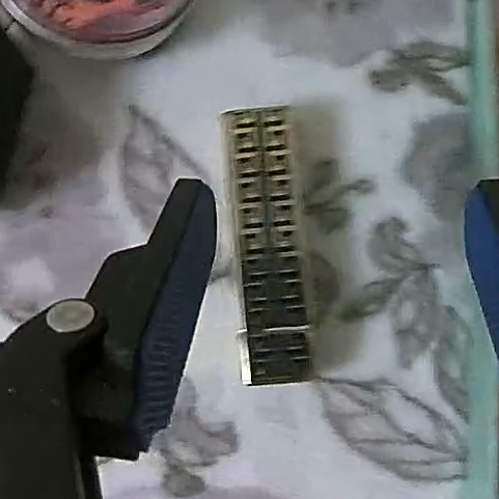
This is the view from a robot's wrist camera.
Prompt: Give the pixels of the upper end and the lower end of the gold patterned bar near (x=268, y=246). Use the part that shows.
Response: (x=255, y=107) and (x=283, y=384)

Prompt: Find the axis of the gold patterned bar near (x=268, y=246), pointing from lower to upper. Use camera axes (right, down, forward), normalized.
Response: (-0.09, -0.99, 0.08)

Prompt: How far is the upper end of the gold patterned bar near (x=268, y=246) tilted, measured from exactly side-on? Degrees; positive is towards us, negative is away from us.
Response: -5

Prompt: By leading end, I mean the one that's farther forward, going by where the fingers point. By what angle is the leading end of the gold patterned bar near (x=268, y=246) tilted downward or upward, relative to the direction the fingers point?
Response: upward by 51 deg

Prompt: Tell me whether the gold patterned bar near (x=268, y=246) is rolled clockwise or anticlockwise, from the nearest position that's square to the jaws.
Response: anticlockwise

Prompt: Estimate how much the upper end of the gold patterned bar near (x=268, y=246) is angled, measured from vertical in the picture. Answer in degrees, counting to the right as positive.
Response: -6

